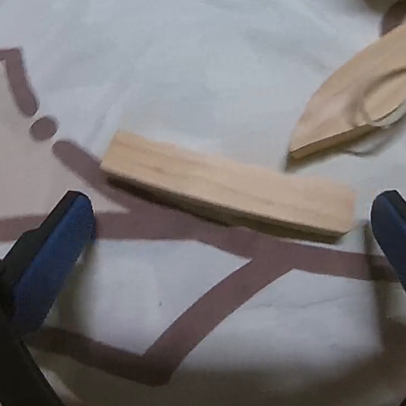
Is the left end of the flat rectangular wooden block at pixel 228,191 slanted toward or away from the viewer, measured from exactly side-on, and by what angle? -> 5° away from the viewer
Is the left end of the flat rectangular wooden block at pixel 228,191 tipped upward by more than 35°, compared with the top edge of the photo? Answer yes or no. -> no
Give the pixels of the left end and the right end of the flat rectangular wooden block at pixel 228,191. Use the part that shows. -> 104,151 and 355,222
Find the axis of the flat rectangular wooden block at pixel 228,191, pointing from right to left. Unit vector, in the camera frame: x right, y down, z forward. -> [-0.95, -0.29, 0.13]
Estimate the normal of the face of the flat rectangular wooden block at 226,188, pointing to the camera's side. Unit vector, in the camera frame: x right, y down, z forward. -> [-0.06, -0.27, -0.96]
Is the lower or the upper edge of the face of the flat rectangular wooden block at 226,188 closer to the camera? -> the lower edge
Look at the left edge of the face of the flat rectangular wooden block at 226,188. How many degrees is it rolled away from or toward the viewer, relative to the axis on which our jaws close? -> 0°
